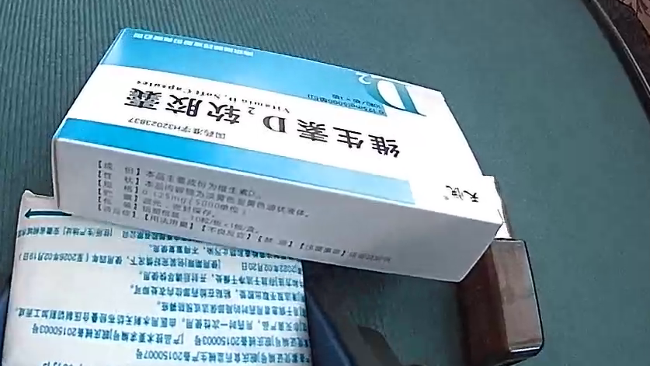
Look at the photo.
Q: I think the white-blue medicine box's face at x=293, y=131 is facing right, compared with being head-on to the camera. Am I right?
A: yes
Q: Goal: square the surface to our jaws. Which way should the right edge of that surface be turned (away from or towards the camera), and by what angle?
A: turn it 4 deg towards the camera
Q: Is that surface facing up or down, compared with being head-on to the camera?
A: up
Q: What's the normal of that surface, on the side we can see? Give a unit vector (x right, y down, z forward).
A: (0.32, -0.70, -0.64)
